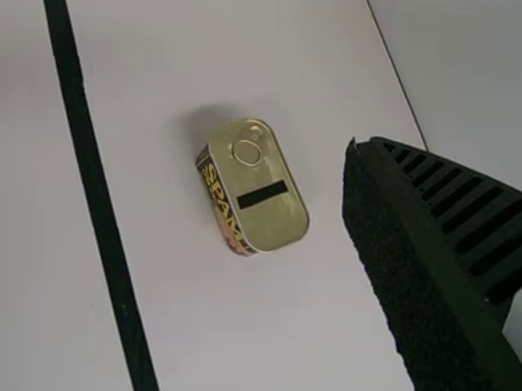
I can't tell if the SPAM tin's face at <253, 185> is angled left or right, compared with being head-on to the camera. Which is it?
right
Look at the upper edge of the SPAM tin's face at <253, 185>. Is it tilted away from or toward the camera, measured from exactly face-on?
away from the camera
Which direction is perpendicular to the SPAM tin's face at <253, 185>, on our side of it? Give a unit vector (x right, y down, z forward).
x=0.34, y=-0.22, z=-0.91
